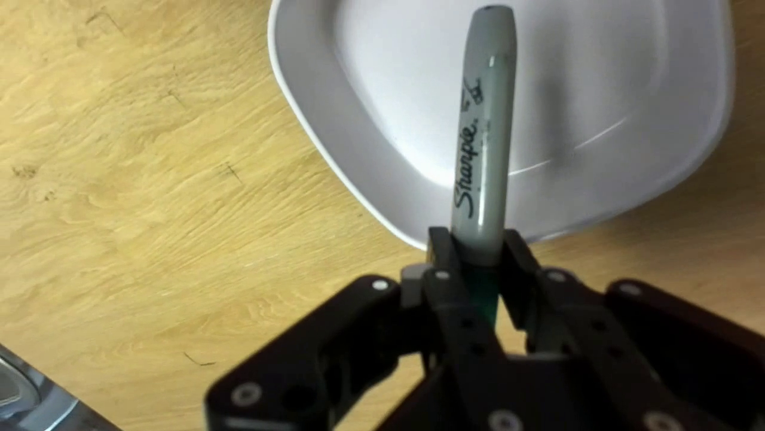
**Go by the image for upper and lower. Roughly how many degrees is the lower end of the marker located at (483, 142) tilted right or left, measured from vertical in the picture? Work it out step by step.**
Ends: lower (474, 266); upper (493, 5)
Result: left by 4°

